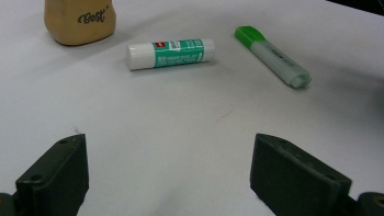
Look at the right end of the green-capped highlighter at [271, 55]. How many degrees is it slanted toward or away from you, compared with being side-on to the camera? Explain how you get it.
Ends: right [305, 86]; left [238, 26]
Axis, left to right (right, down, forward): (0.40, 0.67, -0.62)
Result: Toward by 38 deg
